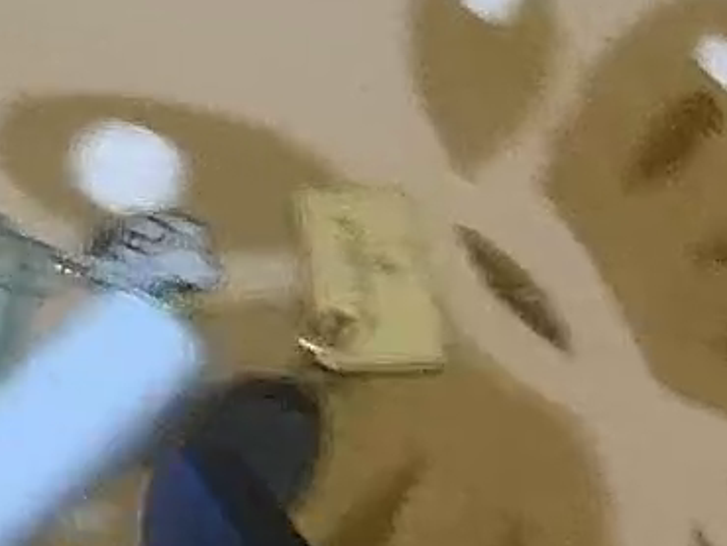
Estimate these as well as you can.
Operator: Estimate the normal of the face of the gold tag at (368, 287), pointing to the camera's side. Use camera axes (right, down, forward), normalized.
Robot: (0.15, -0.62, -0.77)
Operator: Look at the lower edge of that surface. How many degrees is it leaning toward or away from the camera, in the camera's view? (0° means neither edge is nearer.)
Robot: toward the camera by 38°
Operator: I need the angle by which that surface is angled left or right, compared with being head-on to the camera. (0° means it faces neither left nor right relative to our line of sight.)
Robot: right by 11°
